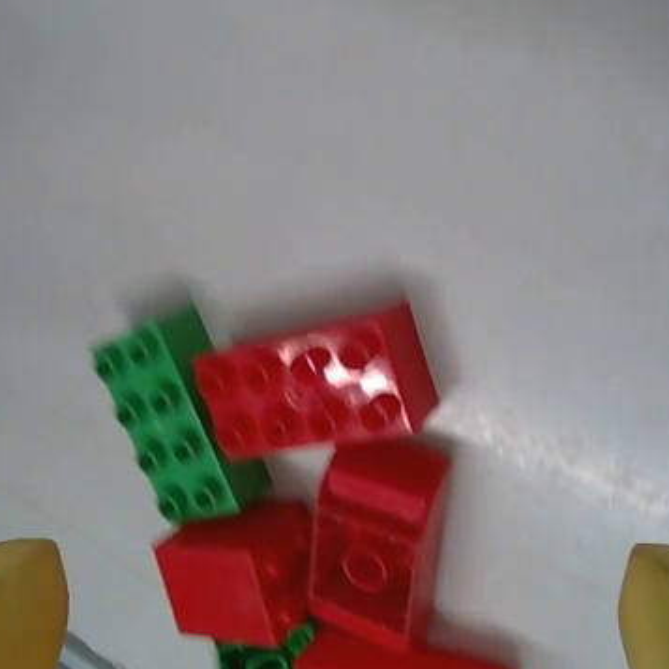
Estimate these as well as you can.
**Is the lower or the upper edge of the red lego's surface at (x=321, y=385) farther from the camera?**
lower

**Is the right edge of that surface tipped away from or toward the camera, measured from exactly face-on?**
toward

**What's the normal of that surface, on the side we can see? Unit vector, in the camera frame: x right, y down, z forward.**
x=-0.46, y=0.30, z=-0.84

